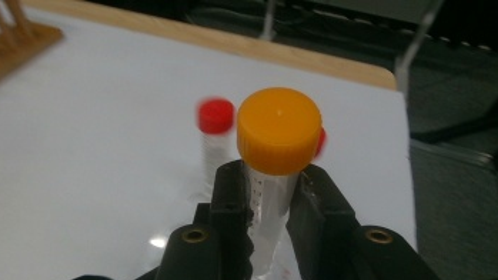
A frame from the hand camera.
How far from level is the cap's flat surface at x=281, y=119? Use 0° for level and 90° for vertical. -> 14°
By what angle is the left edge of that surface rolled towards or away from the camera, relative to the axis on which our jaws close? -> 1° away
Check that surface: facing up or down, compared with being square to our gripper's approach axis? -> up
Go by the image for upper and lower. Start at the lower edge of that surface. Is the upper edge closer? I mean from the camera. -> no
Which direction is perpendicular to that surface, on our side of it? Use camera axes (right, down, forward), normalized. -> [0.02, -0.55, -0.84]
